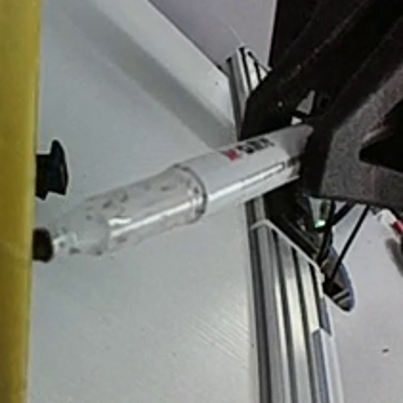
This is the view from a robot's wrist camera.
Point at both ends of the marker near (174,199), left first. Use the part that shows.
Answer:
(32,252) and (314,142)
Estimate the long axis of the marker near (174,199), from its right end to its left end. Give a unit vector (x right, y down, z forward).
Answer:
[-0.63, 0.26, -0.73]
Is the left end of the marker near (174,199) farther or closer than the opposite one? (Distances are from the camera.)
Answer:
closer
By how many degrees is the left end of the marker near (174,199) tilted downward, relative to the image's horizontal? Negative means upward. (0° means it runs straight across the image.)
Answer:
21
